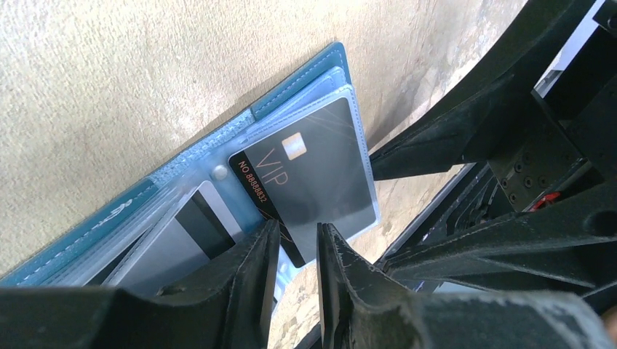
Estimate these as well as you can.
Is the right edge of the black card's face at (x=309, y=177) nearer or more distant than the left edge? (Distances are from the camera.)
More distant.
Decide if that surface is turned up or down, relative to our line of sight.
Down.
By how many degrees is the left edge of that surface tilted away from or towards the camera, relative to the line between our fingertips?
28° towards the camera.
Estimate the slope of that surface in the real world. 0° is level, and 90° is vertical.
16°.
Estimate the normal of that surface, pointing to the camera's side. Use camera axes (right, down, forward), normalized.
(0.46, 0.48, -0.75)
